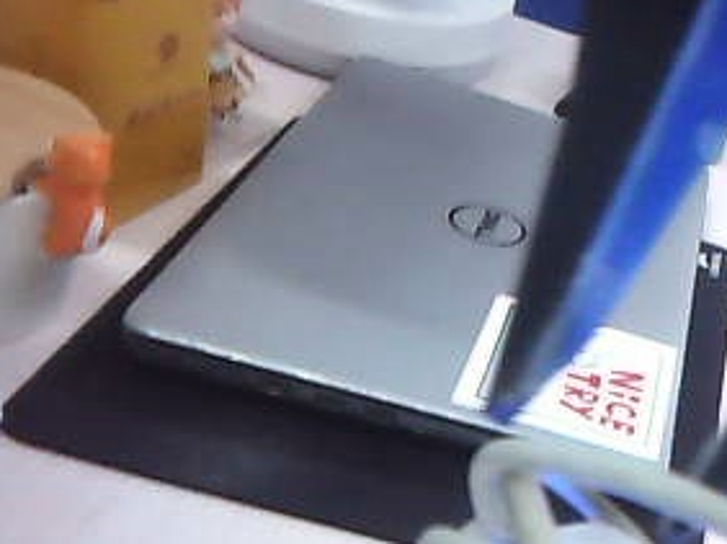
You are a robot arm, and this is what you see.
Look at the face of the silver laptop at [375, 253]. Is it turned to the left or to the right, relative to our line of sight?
To the right.
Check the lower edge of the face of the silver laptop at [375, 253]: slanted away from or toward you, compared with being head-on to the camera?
Toward me.
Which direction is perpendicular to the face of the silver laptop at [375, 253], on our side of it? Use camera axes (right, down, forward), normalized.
x=0.15, y=-0.82, z=-0.55
